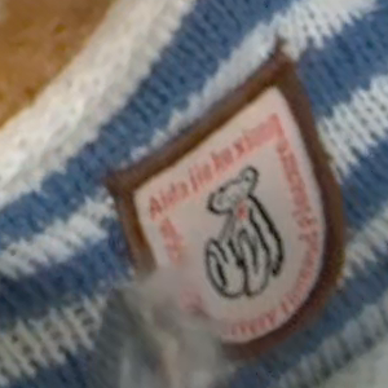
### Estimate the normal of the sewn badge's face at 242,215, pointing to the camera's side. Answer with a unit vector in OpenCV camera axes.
[0.45, 0.36, -0.82]

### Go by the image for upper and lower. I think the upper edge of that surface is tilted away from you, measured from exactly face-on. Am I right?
No.

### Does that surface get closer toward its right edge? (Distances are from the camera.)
No.

